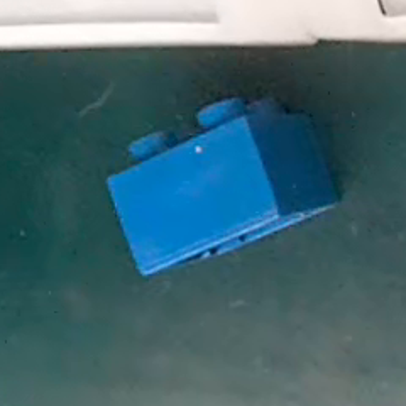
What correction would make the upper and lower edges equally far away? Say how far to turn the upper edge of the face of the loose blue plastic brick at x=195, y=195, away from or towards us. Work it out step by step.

Normal (right, down, forward): x=-0.41, y=0.02, z=-0.91
Result: Turn it 1° away from us

